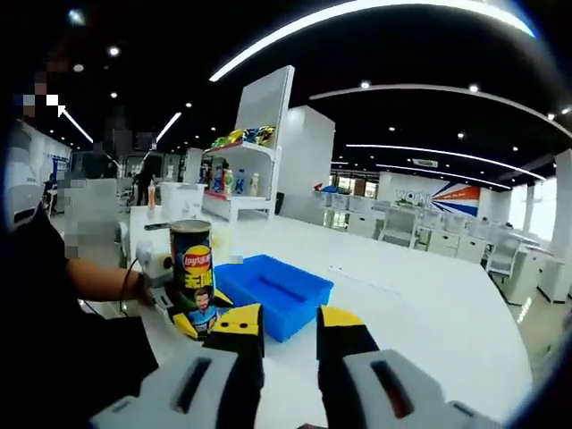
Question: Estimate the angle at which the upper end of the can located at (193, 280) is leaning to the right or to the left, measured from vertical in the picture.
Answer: 9 degrees left

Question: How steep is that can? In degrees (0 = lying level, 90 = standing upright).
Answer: 88 degrees

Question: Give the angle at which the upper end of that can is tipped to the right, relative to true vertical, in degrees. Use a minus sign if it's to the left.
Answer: -2

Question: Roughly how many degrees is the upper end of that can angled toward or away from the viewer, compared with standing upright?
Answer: 1 degree away

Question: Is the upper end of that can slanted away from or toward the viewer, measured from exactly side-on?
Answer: toward

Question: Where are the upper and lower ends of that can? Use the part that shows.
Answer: (188, 220) and (206, 338)

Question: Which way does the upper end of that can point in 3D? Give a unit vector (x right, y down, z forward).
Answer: [0.07, -0.98, -0.16]

